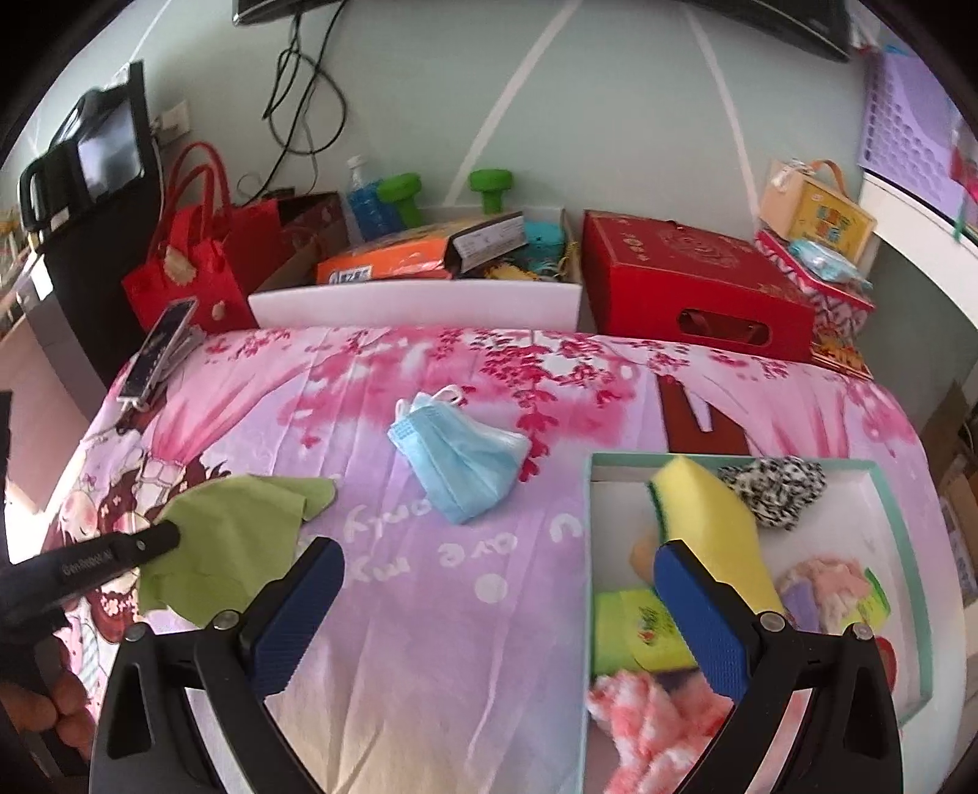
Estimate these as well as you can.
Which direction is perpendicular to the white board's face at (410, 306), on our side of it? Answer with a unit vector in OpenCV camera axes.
[-0.11, 0.53, -0.84]
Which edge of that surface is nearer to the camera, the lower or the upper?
upper
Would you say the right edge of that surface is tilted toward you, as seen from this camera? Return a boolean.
true
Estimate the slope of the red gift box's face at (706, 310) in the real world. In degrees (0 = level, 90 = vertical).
69°
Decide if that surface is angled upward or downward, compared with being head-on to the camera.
down
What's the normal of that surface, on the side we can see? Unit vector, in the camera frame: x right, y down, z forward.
[-0.07, 0.40, -0.91]
